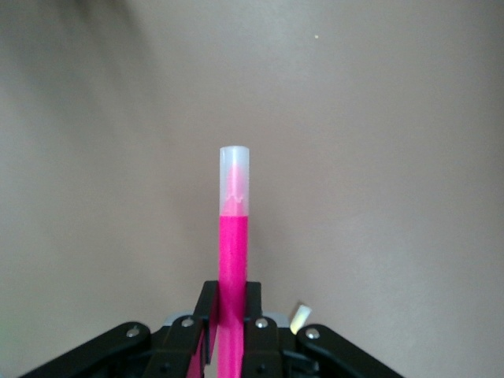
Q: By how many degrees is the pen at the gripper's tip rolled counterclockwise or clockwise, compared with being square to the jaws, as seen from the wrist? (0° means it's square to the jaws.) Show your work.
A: Ends: upper column 234, row 146; lower column 231, row 377
Axis, lower to upper (right, down, forward): [0.01, -0.99, 0.11]
Fingers: [0.00, -0.11, 0.99]
Result: Clockwise by 1°
